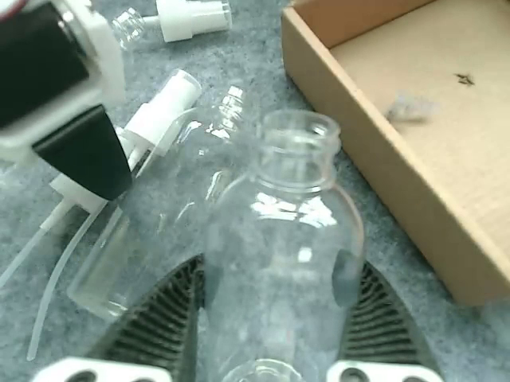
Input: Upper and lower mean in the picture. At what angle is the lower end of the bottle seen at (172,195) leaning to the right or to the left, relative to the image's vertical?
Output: 33° left.
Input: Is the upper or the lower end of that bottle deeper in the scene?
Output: Upper.
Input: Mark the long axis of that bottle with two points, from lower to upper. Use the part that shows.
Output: (96,314) and (240,89)
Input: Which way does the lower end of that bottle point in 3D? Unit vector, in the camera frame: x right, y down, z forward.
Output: [-0.46, 0.83, -0.30]
